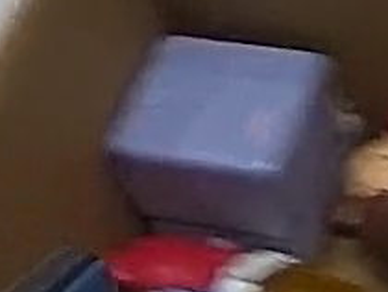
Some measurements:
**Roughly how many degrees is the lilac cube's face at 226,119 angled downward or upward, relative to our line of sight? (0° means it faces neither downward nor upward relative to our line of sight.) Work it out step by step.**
Normal (right, down, forward): [-0.24, -0.57, -0.79]
Result: 37° upward

